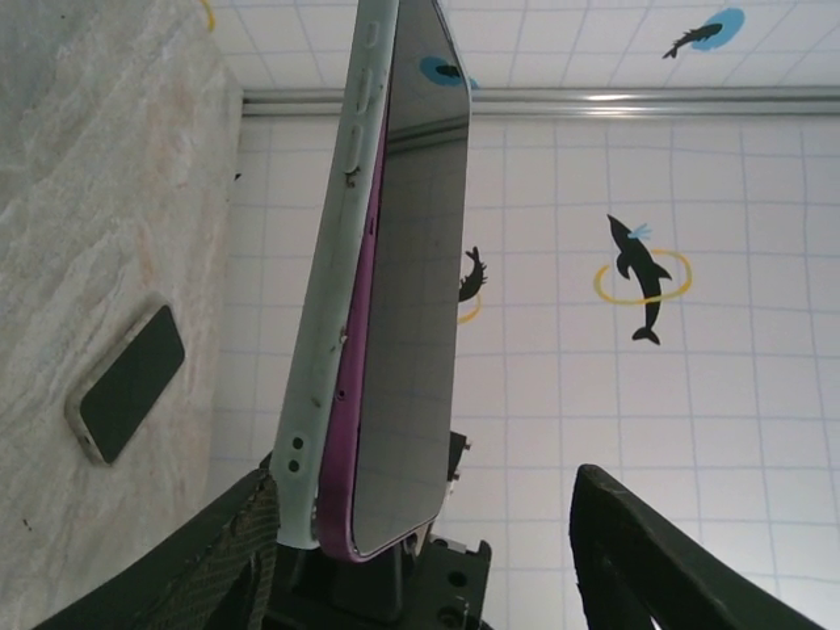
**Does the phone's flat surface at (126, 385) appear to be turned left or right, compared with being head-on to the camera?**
right

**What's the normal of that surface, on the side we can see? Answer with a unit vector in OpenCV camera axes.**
x=1.00, y=0.01, z=-0.06

